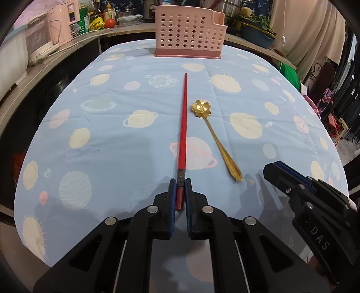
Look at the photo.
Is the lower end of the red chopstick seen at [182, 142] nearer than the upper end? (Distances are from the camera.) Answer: yes
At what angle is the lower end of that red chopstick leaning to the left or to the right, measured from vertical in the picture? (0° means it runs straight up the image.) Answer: 3° left
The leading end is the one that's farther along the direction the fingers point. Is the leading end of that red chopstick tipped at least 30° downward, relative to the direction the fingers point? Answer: no
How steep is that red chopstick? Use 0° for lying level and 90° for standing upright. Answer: 0°
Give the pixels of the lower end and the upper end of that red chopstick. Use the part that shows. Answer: [179, 211] and [186, 73]
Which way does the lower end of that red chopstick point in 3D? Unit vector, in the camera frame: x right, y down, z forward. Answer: (-0.05, 0.83, -0.56)
